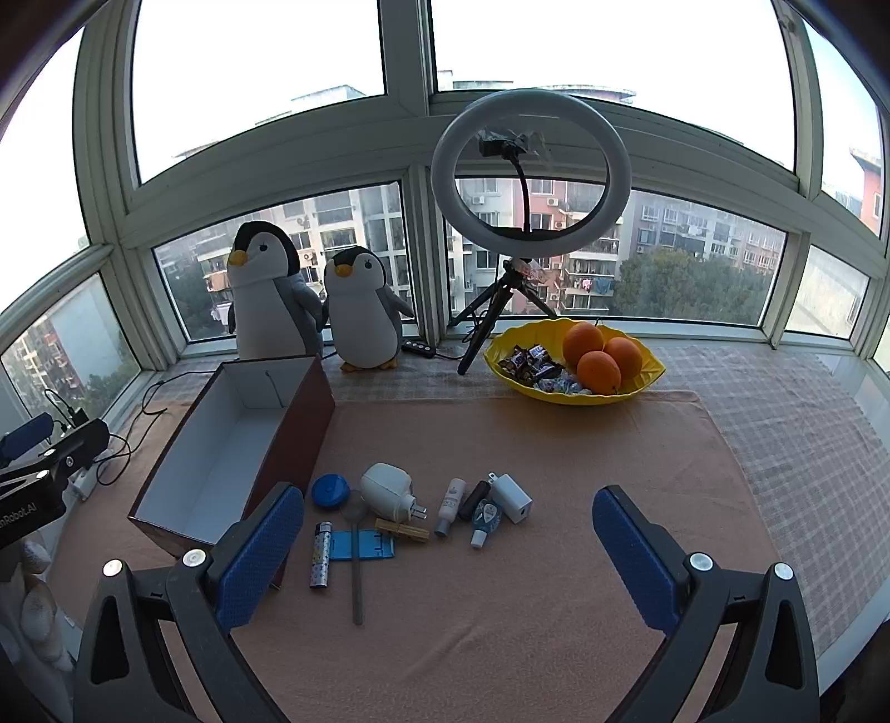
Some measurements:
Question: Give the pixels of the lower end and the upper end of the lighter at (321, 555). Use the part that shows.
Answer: (318, 589) and (325, 521)

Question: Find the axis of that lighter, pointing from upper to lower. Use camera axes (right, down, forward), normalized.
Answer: x=0.08, y=0.59, z=-0.81

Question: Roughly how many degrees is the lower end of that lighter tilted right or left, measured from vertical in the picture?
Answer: Left by 6 degrees

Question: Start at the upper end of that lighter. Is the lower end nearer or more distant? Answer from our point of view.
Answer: Nearer

